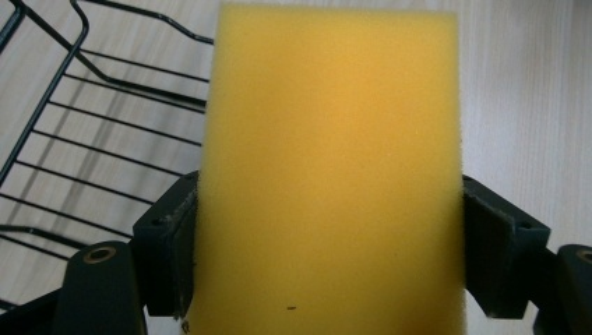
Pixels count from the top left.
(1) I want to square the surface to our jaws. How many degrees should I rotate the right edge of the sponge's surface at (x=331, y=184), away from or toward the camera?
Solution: 0°
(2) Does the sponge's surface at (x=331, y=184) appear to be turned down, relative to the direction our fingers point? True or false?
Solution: False
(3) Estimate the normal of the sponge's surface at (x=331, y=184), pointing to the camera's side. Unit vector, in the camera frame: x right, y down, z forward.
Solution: x=0.01, y=-0.11, z=-0.99
